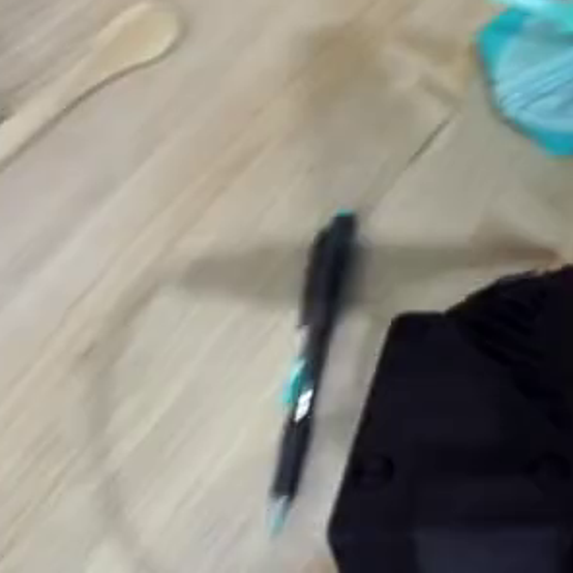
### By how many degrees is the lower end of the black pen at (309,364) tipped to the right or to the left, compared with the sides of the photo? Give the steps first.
Ends: lower (274,533); upper (340,210)
Result: 11° left

